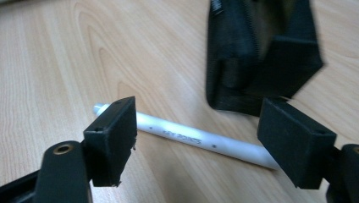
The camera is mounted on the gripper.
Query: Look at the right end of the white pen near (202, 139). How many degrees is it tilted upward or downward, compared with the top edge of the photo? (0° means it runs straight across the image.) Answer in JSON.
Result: {"direction": "down", "degrees": 16}
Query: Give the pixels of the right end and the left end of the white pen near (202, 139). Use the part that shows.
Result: (281, 162) and (134, 119)
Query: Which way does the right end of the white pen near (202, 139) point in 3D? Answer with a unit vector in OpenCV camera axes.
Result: (0.95, 0.25, -0.18)
